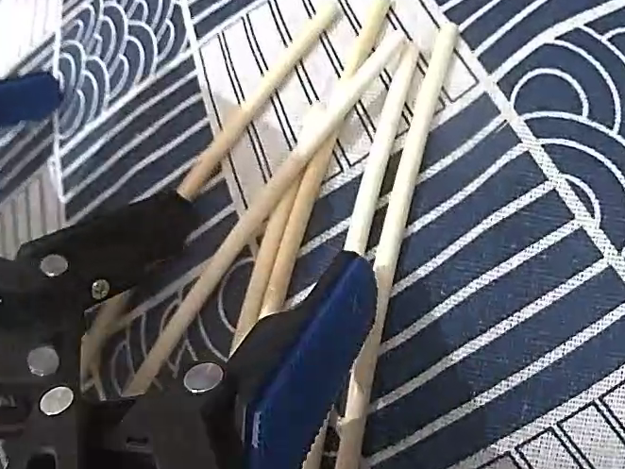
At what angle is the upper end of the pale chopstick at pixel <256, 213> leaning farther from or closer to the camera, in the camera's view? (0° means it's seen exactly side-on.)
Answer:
8° closer
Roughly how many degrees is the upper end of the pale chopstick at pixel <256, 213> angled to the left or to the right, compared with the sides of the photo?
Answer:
36° right
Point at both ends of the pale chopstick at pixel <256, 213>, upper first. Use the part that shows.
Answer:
<398, 36> and <133, 399>
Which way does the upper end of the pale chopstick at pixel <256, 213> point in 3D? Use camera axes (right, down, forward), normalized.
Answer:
(0.61, -0.79, -0.09)
